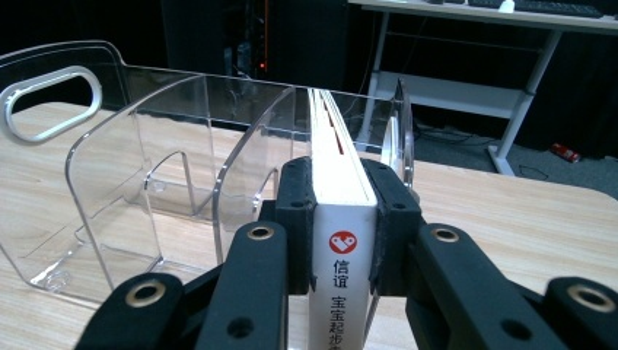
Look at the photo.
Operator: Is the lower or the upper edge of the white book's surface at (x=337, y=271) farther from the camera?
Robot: The lower edge
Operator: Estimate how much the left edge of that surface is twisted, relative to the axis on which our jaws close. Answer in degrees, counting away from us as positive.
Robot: 0
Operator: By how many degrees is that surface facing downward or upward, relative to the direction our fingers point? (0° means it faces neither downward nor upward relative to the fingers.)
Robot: Downward by 3°
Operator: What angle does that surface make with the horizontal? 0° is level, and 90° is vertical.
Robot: 77°
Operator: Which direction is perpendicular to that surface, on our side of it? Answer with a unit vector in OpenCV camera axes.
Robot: (0.00, 0.35, -0.94)
